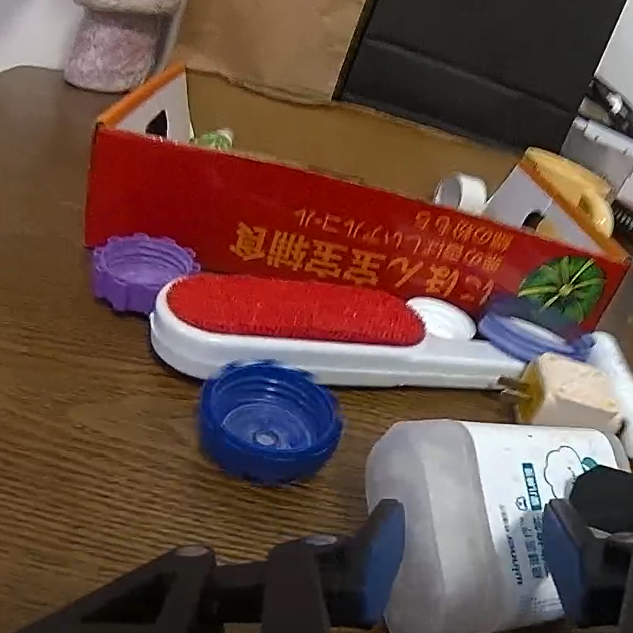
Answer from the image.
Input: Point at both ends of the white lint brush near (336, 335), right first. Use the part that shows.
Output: (524, 361) and (151, 310)
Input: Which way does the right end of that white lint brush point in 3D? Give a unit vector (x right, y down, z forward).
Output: x=0.92, y=0.14, z=0.38
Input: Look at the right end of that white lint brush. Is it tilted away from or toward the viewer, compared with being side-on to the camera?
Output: Away.
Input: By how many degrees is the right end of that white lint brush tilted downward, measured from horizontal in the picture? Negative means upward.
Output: 8
